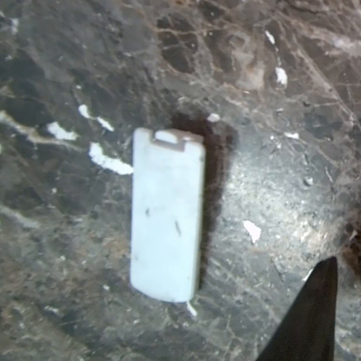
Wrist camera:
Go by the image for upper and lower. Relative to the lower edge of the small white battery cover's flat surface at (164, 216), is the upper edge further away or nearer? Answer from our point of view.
nearer
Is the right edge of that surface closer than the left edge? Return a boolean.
true
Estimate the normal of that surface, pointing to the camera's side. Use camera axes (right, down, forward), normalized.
[-0.60, 0.38, -0.71]
